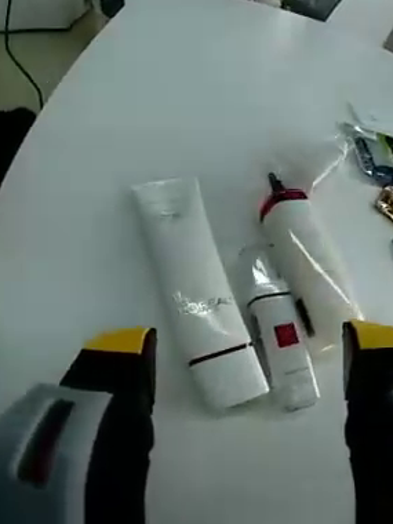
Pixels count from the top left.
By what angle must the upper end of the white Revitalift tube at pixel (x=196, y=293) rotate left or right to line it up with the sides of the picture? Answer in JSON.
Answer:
{"turn": "right", "degrees": 18}
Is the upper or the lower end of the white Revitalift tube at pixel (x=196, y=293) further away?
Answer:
Upper.
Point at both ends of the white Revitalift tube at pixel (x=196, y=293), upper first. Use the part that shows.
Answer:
(x=163, y=179) and (x=238, y=403)
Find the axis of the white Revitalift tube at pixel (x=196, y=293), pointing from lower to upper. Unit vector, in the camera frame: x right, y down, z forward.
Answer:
(-0.27, -0.83, 0.49)
